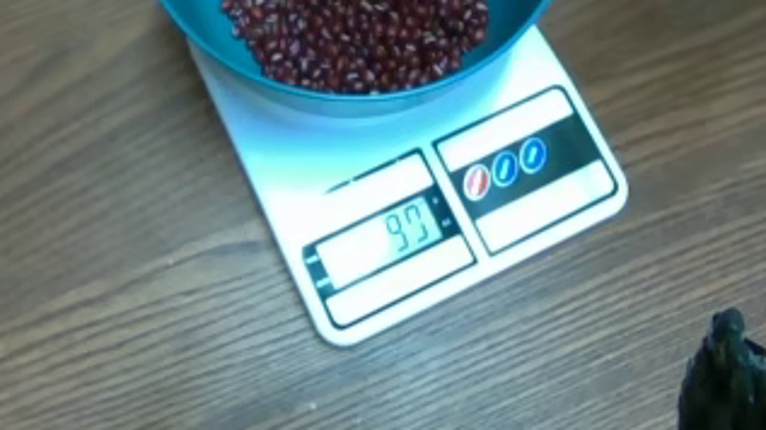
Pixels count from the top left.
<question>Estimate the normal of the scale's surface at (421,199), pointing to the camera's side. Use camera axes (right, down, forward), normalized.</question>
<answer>(0.10, -0.13, -0.99)</answer>
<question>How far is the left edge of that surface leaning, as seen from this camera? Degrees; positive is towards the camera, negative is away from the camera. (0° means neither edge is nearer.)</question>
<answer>9</answer>
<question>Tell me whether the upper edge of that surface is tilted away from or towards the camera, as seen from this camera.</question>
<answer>Away</answer>
